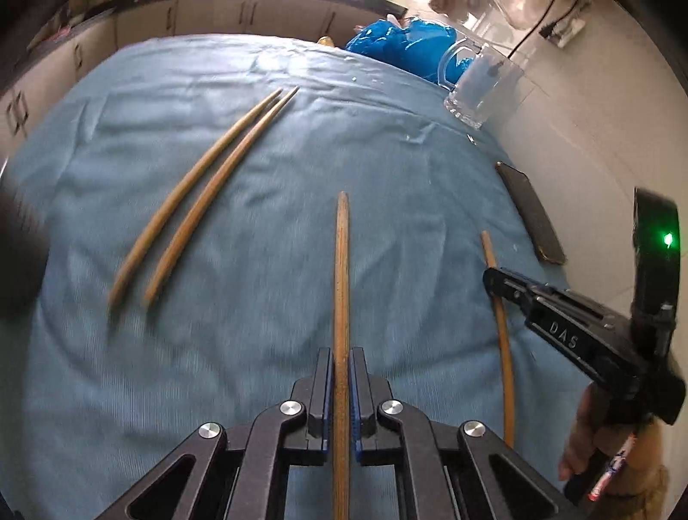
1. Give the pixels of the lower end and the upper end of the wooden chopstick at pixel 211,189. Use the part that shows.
147,306 and 298,87
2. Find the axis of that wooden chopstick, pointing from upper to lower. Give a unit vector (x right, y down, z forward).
x=-0.19, y=0.82, z=-0.54
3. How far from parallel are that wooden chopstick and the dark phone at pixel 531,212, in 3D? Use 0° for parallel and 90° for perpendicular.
24 degrees
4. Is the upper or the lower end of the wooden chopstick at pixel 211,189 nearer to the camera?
lower
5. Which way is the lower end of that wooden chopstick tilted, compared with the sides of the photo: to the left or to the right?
left
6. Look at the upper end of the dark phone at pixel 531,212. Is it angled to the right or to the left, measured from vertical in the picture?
left
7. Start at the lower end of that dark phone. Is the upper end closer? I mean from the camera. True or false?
false
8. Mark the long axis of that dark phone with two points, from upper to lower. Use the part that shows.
500,160 and 557,267
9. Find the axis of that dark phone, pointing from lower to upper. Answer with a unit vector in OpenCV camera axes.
x=-0.21, y=-0.88, z=0.42
